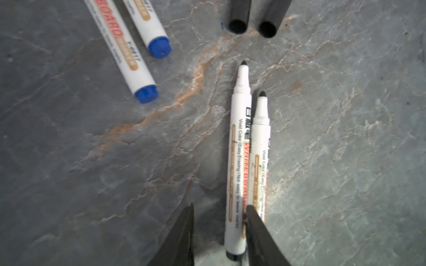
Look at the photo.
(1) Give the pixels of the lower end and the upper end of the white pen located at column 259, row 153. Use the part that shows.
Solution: column 255, row 220 and column 263, row 91
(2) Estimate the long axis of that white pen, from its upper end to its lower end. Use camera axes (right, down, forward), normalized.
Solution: [-0.09, 0.99, -0.09]
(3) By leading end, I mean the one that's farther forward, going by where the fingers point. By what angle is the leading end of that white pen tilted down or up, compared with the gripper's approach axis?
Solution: up by 58°
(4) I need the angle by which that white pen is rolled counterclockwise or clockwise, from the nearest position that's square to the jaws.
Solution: clockwise by 6°
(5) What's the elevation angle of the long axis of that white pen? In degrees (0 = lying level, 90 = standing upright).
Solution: 3°
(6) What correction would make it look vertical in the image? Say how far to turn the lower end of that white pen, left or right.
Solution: turn it right by 3°
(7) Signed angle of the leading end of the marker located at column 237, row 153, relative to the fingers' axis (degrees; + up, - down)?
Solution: 62
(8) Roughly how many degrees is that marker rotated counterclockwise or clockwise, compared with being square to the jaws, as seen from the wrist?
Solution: clockwise by 4°
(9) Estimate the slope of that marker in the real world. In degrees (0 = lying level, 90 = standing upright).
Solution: 1°
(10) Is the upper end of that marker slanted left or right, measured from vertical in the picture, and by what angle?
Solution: right by 3°
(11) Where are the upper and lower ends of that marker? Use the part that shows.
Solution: column 242, row 61 and column 232, row 260
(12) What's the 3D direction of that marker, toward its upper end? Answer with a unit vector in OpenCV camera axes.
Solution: [0.06, -1.00, 0.01]
